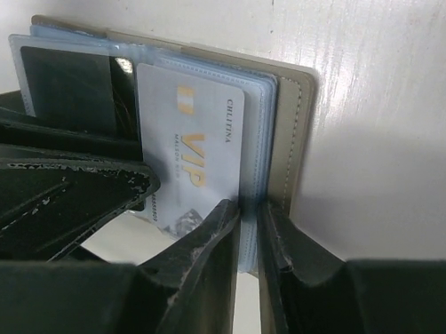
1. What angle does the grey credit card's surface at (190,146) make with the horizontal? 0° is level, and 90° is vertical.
3°.
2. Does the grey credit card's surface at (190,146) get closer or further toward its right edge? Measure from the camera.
Closer.
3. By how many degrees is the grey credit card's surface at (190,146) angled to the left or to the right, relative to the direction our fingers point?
26° left.
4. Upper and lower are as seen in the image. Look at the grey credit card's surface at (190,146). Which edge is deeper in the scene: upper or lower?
Lower.
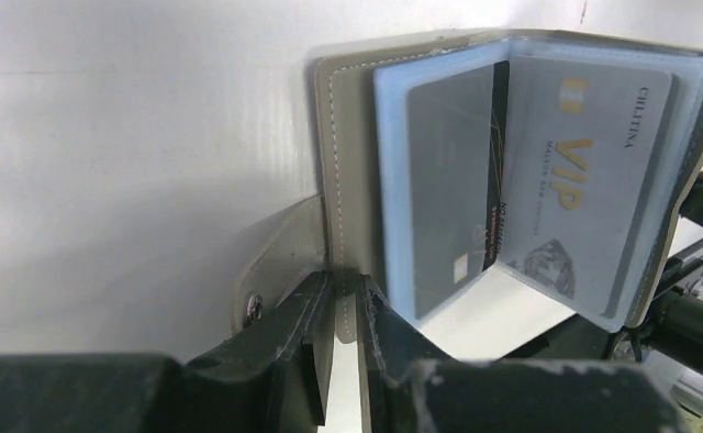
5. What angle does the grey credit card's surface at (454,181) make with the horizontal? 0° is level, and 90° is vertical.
5°.
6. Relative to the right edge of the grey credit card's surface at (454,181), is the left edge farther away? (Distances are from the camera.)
No.
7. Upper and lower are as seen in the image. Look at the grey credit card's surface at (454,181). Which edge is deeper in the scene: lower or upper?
Lower.
